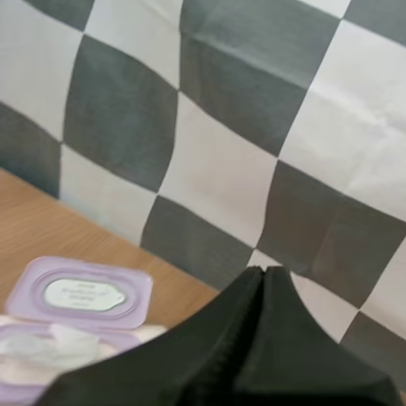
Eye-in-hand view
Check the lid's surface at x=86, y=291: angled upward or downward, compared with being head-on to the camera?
Up
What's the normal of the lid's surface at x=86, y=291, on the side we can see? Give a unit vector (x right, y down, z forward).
x=0.29, y=-0.76, z=-0.58
